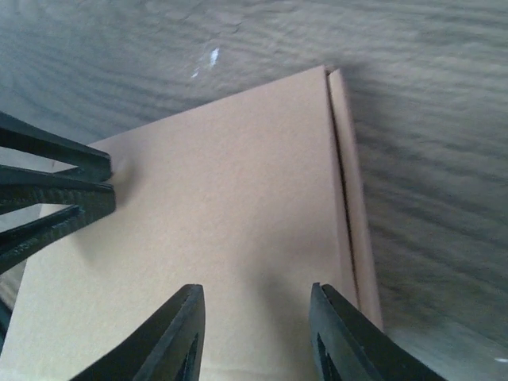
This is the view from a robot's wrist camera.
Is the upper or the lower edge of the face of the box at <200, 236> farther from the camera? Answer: the upper edge
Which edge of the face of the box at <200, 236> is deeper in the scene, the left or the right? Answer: the left edge
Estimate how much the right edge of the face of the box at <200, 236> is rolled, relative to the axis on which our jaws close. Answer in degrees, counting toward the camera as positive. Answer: 26
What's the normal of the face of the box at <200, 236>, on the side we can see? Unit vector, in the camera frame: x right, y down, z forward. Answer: x=-0.45, y=-0.26, z=-0.85
